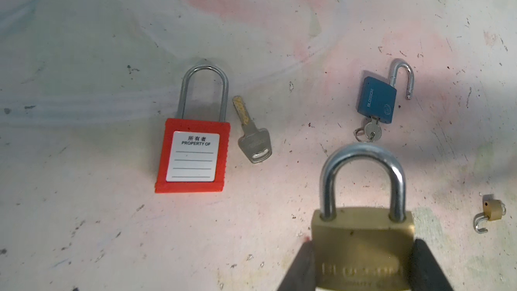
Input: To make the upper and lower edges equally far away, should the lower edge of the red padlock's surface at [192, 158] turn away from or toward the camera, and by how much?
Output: Turn it 2° away from the camera
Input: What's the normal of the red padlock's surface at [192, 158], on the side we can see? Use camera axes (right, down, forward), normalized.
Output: (0.11, -0.07, -0.99)
